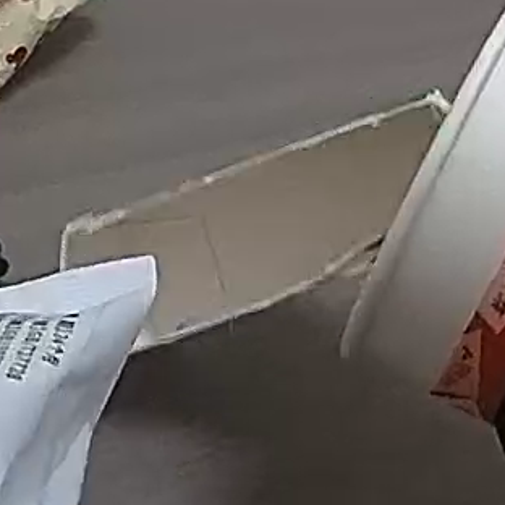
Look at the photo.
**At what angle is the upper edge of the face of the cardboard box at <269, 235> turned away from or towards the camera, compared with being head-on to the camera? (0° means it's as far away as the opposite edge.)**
28° away.

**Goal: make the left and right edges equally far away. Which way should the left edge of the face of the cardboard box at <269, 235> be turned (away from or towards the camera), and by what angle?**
Turn it 12° towards the camera.

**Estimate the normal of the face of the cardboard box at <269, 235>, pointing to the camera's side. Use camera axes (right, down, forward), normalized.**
[-0.20, -0.45, -0.87]

